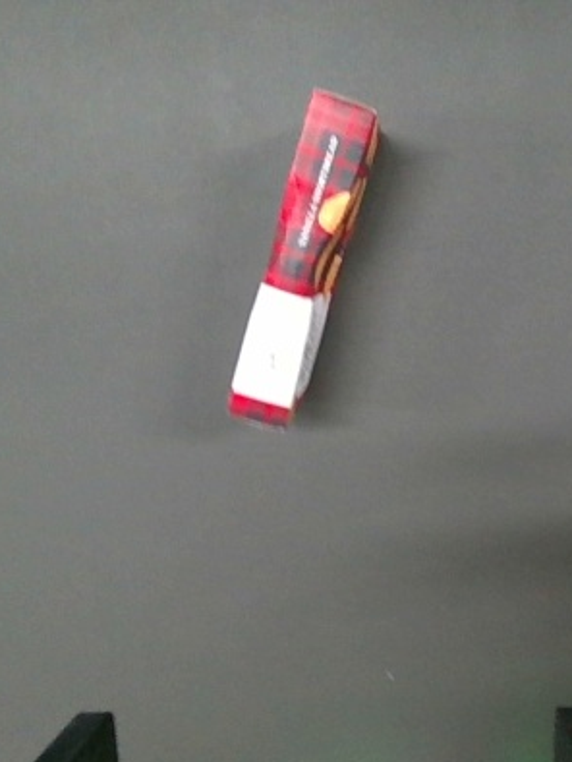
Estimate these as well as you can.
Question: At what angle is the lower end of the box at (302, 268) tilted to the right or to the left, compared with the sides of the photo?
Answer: 16 deg to the left

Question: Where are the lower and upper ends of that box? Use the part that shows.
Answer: (257, 422) and (351, 101)

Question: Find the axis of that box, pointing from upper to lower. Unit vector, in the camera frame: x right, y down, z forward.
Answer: [-0.29, 0.94, 0.17]

